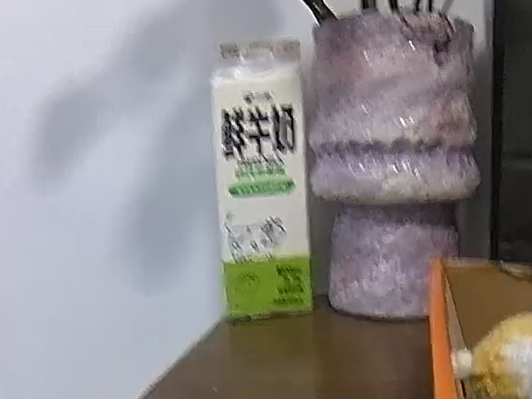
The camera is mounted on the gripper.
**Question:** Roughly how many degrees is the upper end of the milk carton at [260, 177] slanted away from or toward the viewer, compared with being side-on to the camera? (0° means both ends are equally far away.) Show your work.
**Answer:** Ends: upper [255, 41]; lower [271, 315]
Axis, lower to upper (right, down, forward): x=-0.08, y=-0.99, z=-0.08
Result: 3° toward the viewer

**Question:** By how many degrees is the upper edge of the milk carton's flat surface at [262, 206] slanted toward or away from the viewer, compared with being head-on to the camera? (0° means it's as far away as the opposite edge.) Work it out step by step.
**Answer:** Normal (right, down, forward): x=-0.03, y=0.08, z=-1.00
Result: 5° toward the viewer

